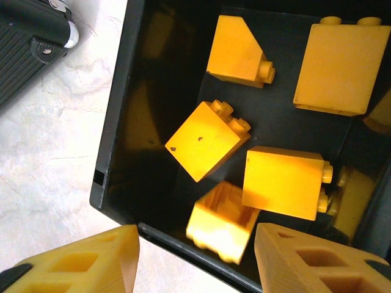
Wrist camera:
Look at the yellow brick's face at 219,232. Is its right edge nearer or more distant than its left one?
nearer
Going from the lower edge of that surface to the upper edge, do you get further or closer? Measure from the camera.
closer
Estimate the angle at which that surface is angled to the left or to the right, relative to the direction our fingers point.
left by 26°
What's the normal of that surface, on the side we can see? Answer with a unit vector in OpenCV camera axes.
(-0.41, 0.08, -0.91)
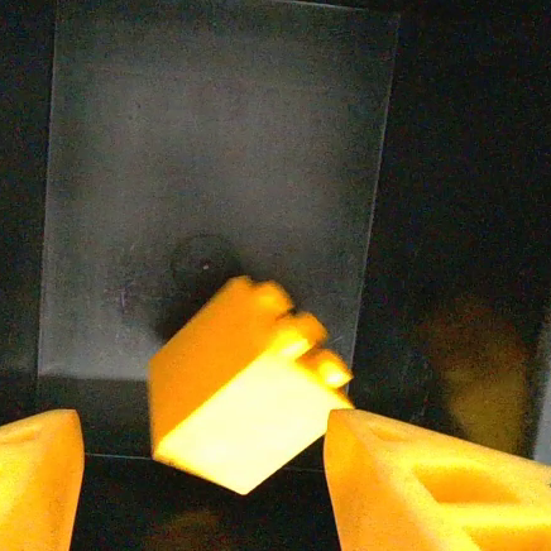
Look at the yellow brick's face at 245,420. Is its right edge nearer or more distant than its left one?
more distant
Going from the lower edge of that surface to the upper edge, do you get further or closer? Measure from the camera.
closer
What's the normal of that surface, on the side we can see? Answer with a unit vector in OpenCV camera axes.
(0.22, 0.43, -0.88)
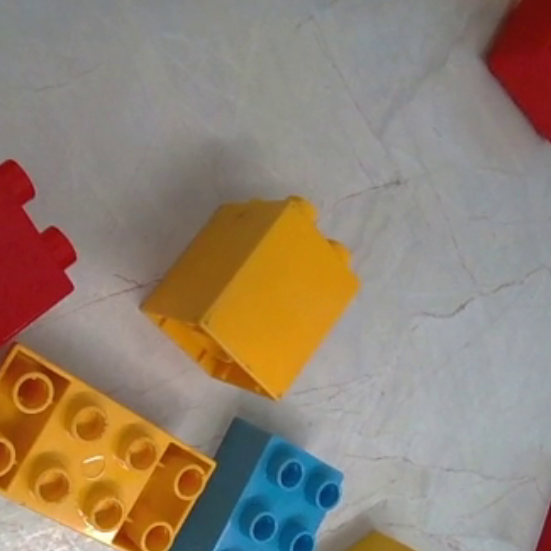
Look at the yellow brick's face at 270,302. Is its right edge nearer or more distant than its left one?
more distant
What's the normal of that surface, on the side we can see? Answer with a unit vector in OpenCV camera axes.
(0.60, 0.05, -0.80)
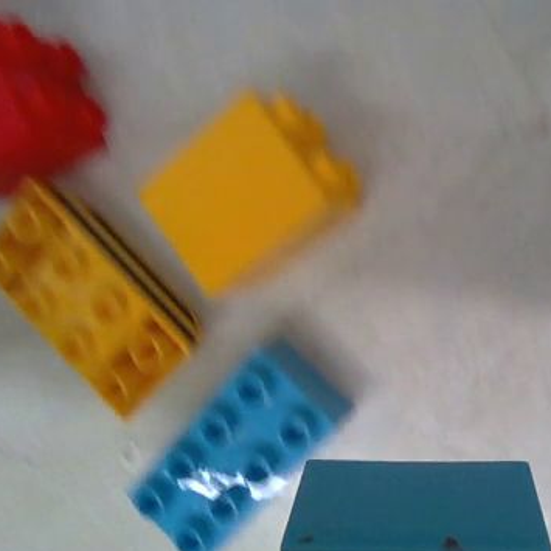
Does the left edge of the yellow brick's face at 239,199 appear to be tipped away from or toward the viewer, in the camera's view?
away
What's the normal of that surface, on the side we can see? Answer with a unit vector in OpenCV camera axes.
(-0.37, 0.06, -0.93)
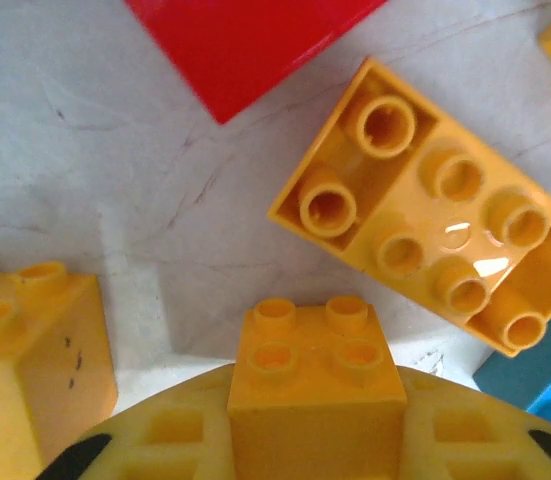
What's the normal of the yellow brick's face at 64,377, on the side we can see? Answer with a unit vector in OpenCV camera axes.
(1.00, 0.01, 0.00)
